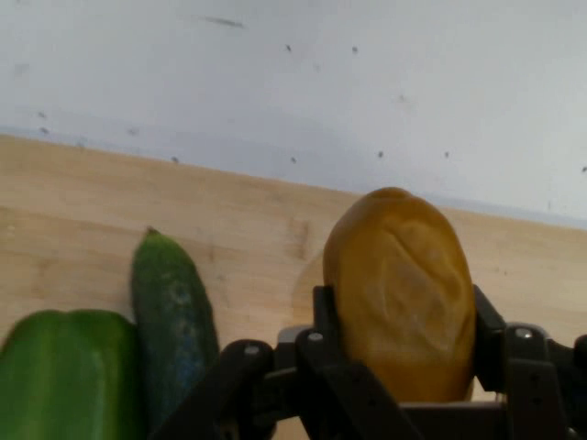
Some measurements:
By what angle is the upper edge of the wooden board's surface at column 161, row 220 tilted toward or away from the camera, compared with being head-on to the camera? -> Away by 16 degrees.
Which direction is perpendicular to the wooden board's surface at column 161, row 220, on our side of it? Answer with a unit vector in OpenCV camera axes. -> [-0.06, -0.27, -0.96]
